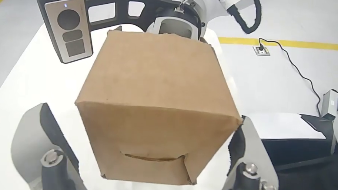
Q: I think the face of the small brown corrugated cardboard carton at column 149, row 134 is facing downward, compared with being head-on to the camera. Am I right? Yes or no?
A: Yes
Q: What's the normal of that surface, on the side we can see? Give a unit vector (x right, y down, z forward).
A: (0.05, 0.59, -0.81)
